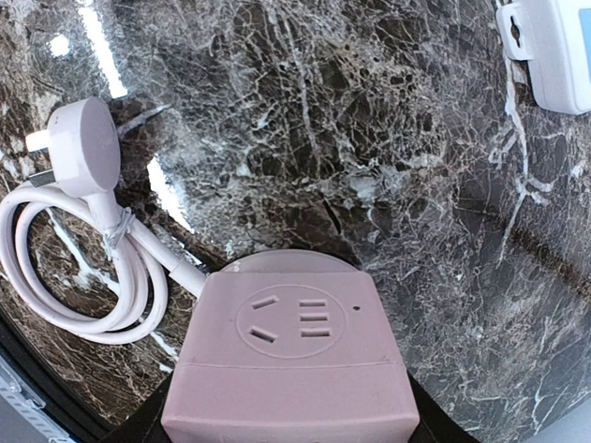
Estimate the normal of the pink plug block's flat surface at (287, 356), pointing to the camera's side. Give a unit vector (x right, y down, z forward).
(0.01, -0.90, -0.44)

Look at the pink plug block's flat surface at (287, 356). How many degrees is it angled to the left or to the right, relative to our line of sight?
0 degrees

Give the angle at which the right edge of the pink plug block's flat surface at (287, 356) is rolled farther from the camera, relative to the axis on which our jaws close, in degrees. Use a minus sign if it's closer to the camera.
1

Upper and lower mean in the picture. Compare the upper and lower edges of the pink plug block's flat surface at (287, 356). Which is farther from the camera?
The upper edge

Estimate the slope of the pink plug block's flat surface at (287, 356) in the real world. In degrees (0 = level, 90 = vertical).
87 degrees

